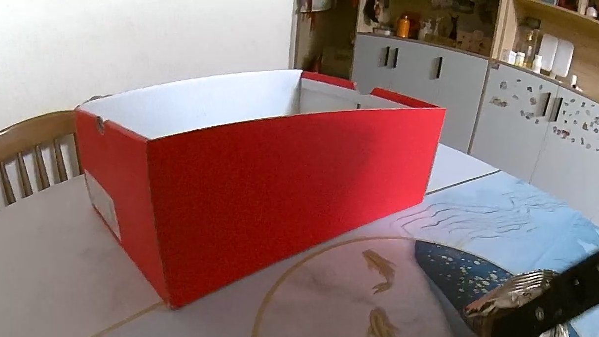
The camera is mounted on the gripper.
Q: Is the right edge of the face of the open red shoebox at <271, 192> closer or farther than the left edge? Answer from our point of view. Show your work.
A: Normal (right, down, forward): (0.65, 0.35, -0.68)
Result: farther
